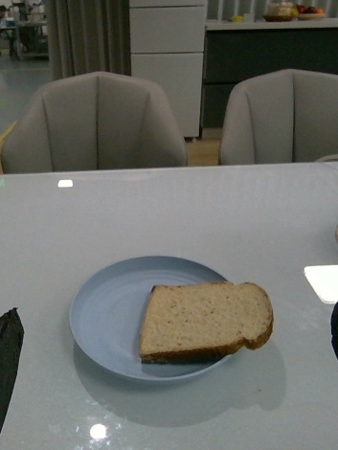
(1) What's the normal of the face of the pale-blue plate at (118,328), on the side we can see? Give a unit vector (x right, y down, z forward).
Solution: x=0.08, y=-0.87, z=-0.49
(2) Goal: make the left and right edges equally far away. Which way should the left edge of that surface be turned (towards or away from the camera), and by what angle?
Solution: Turn it away from the camera by 1 degree.
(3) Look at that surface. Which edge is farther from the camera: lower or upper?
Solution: Upper.
